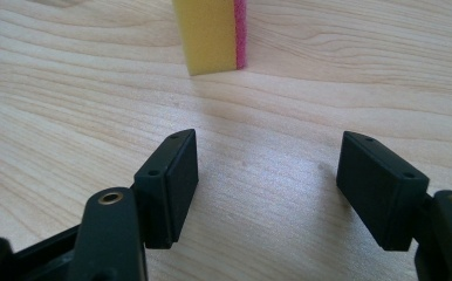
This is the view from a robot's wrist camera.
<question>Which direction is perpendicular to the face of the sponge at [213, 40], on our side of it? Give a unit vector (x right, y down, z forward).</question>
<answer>(0.10, 0.88, -0.47)</answer>
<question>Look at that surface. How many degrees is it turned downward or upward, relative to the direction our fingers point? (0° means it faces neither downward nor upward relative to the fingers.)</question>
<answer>Downward by 45°.</answer>
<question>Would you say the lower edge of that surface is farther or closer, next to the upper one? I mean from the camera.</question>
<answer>Farther.</answer>
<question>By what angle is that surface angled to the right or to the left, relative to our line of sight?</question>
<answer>To the right by 5°.</answer>
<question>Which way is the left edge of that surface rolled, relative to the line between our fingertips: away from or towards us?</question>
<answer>Towards us.</answer>
